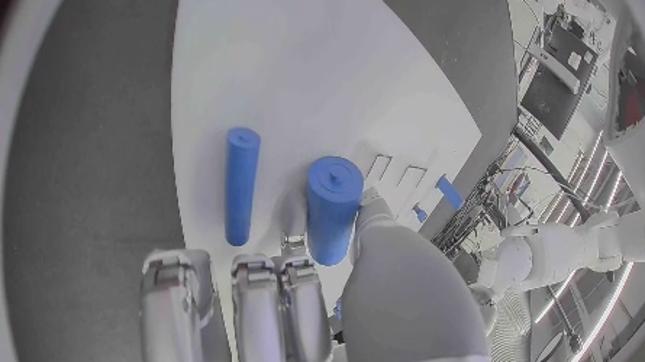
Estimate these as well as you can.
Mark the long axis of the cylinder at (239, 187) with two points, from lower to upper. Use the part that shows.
(236, 245) and (246, 129)
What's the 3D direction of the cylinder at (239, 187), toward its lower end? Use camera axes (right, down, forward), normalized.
x=-0.35, y=0.78, z=0.51
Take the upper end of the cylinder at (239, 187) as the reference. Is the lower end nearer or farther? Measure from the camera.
farther
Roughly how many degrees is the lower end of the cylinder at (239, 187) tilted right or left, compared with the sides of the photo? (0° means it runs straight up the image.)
5° left
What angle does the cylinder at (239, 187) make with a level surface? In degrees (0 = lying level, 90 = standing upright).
2°
